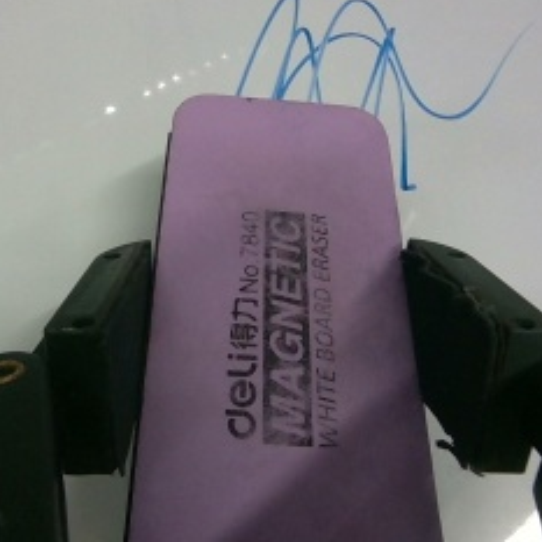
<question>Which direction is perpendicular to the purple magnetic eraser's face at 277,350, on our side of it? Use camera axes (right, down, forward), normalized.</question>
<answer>[0.13, -0.42, -0.90]</answer>
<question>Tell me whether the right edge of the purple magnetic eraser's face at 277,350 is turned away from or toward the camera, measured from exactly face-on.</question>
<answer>away</answer>
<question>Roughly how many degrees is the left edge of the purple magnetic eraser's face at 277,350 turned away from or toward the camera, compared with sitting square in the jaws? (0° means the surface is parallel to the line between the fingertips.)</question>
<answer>3° toward</answer>
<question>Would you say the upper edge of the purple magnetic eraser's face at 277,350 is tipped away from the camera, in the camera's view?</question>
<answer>yes</answer>
